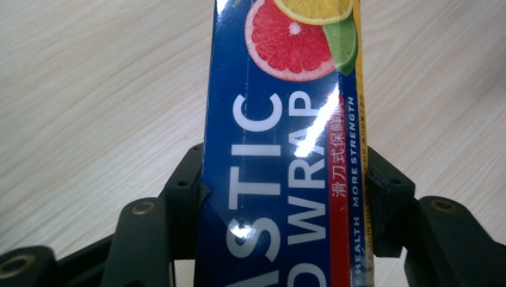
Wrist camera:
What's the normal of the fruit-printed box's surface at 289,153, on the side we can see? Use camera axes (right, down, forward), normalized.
(-0.02, -0.22, -0.98)
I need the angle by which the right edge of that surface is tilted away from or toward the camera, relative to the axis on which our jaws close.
toward the camera by 1 degree
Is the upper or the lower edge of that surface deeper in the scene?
the upper edge
